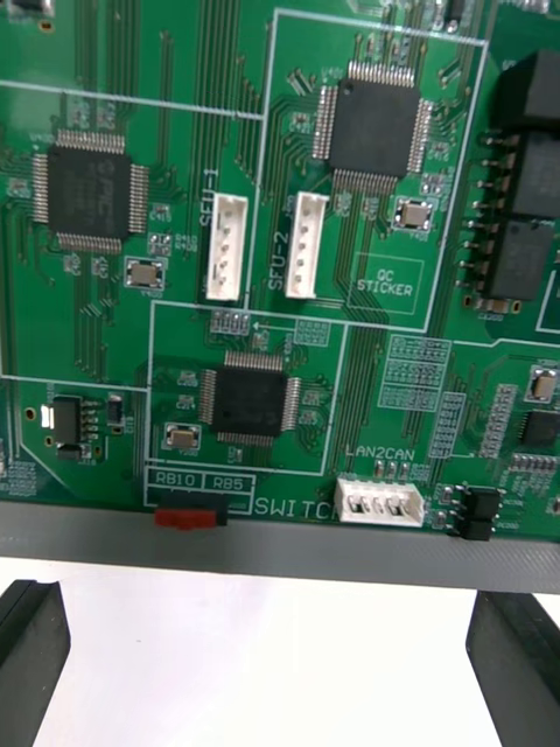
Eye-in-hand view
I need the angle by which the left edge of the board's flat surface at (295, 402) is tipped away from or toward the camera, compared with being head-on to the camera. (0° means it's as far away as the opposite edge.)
toward by 5°
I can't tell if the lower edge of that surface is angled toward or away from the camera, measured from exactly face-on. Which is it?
away
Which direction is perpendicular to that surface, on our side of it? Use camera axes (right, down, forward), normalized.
x=0.05, y=0.32, z=-0.95
